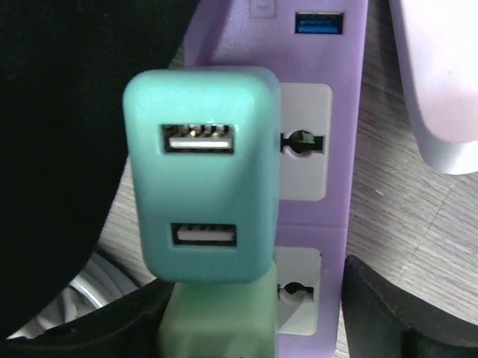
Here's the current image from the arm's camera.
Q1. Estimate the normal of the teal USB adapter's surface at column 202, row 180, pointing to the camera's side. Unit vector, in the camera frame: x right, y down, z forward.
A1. [-0.08, 0.30, -0.95]

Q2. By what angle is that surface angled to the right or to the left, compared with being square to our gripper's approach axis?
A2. right by 1°

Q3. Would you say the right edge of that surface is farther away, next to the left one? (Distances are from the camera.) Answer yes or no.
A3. no

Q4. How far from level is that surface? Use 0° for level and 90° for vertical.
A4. 6°

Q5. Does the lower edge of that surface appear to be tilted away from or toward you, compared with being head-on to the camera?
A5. away

